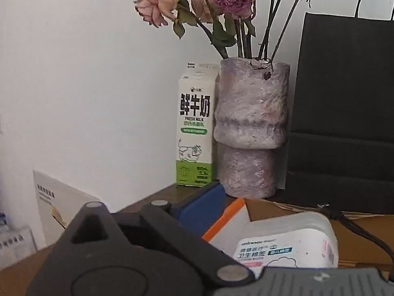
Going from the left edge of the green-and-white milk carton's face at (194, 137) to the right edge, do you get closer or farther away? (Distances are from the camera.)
Closer

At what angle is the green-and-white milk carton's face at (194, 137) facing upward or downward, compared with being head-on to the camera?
Down by 8 degrees

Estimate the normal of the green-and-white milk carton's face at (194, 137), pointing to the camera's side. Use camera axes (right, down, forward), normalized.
x=-0.27, y=0.16, z=-0.95

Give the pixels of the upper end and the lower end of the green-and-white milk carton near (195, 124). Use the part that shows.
(198, 62) and (196, 187)

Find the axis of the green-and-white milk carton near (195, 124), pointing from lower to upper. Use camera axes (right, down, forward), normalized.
x=0.01, y=-0.99, z=-0.16

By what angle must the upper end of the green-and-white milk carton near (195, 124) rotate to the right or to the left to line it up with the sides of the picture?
Turn it left by 1 degree

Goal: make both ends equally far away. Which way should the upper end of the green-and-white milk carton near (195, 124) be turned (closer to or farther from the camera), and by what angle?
Turn it farther from the camera by 5 degrees

